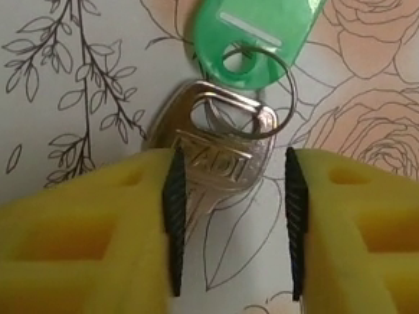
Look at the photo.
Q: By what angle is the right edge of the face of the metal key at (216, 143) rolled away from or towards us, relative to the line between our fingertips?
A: 16 degrees away.
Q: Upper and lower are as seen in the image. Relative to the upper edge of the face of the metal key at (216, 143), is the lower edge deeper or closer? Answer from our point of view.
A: Deeper.
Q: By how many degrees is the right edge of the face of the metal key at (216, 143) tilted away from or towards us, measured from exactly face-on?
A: 16 degrees away.
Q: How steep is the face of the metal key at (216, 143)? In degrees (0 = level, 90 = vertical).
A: 3 degrees.
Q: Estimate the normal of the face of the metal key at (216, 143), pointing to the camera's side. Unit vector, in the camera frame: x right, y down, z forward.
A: (0.24, 0.40, -0.88)
